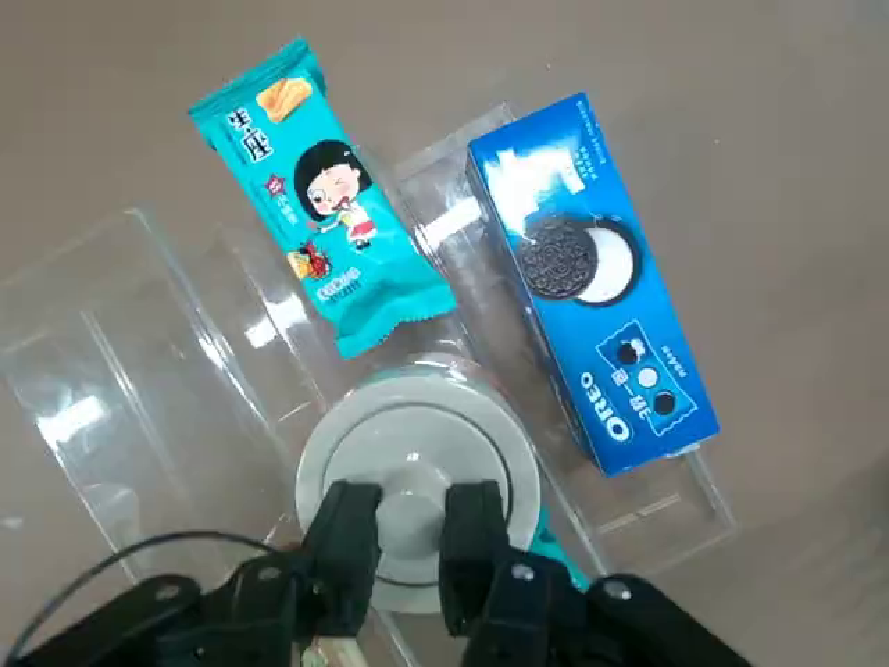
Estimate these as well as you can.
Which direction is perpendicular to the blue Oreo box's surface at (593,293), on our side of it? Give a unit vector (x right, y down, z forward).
[-0.03, 0.05, -1.00]
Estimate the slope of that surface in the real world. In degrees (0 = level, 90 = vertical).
1 degree
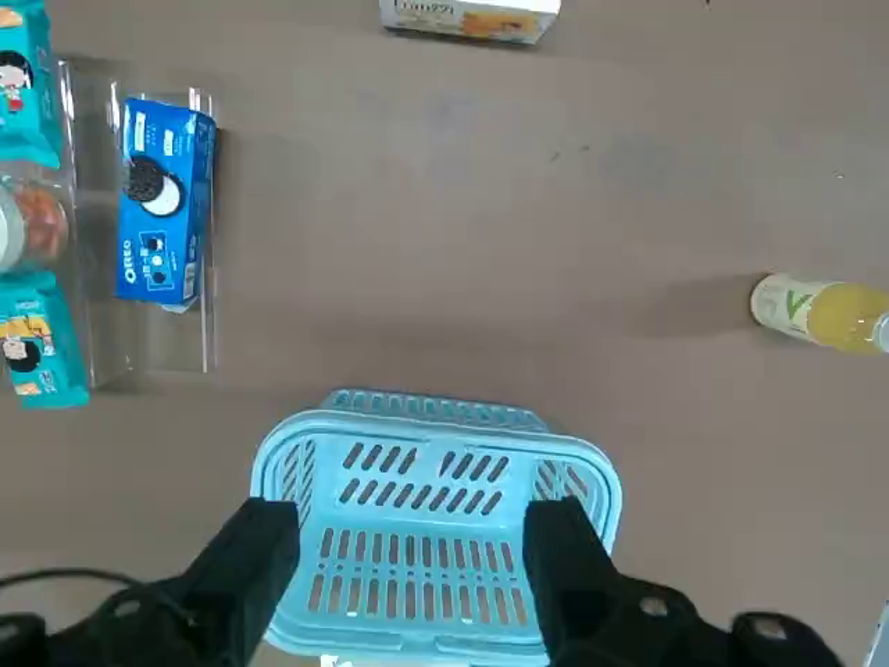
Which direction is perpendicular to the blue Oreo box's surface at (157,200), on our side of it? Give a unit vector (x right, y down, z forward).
[0.06, 0.22, -0.97]
